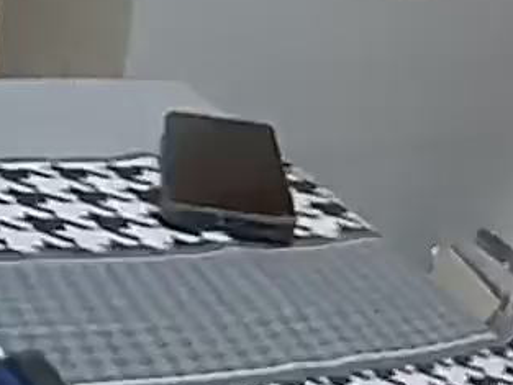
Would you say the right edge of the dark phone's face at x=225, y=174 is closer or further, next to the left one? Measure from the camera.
further
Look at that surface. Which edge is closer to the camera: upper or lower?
lower
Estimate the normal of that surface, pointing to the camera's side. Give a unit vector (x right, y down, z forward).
(0.18, -0.91, -0.36)
